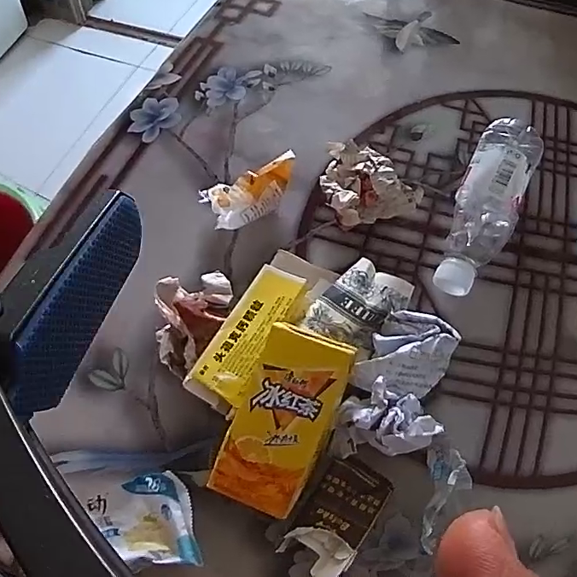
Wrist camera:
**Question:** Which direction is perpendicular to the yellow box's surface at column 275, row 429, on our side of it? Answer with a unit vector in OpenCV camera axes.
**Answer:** [-0.20, -0.04, -0.98]

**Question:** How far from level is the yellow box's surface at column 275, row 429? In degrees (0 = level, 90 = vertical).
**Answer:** 23°

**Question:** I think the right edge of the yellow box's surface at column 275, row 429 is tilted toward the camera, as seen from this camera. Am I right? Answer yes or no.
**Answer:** yes

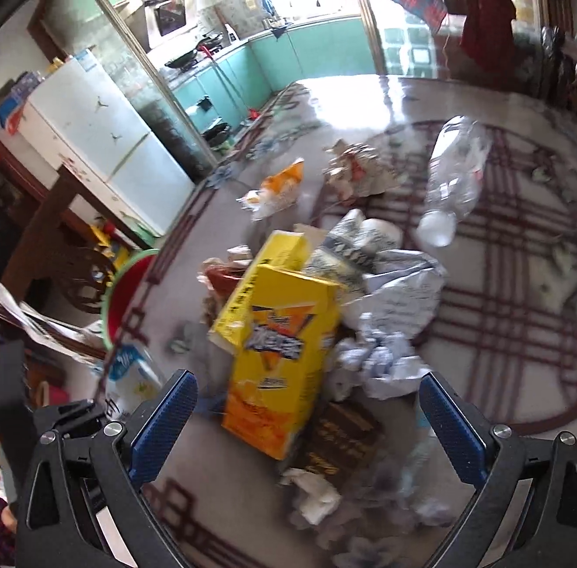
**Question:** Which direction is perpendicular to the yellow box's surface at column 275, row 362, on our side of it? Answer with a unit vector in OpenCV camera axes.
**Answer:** [-0.44, -0.07, -0.90]

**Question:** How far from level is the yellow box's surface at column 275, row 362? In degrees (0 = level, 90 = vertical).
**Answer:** 23°

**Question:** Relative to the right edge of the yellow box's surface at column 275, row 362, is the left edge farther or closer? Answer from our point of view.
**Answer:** farther

